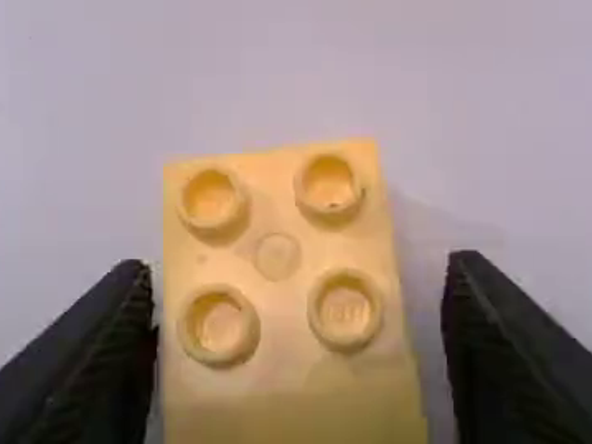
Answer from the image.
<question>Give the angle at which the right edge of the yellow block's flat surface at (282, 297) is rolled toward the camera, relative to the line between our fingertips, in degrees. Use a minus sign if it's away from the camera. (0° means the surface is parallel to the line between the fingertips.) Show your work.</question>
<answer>Normal (right, down, forward): (-0.03, -0.27, -0.96)
Line between the fingertips: (1.00, -0.01, -0.01)
Result: 1</answer>
